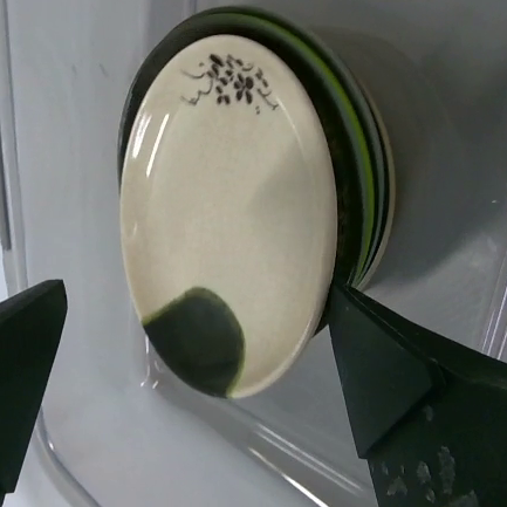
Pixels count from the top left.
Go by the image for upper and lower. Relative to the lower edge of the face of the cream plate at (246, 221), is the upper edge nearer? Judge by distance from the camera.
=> Yes.
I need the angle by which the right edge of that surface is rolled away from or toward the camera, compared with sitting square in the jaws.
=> Toward by 42 degrees.
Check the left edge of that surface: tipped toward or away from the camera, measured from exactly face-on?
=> Away.
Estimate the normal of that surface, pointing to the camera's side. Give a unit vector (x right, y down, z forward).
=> [-0.61, 0.18, -0.77]
